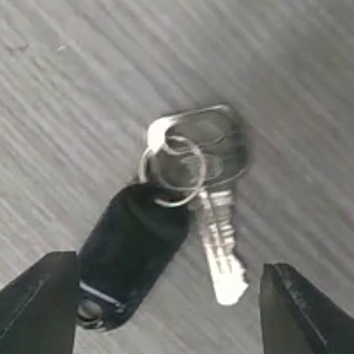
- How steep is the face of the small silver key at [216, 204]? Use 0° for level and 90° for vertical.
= 3 degrees
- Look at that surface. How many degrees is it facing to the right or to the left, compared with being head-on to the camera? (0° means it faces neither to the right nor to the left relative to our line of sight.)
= left by 6 degrees
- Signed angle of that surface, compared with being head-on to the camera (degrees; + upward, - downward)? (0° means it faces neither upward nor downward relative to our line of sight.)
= -16
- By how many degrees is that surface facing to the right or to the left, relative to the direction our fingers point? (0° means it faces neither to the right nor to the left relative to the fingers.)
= left by 11 degrees
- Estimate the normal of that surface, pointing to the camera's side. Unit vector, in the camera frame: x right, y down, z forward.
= (-0.16, 0.24, -0.96)
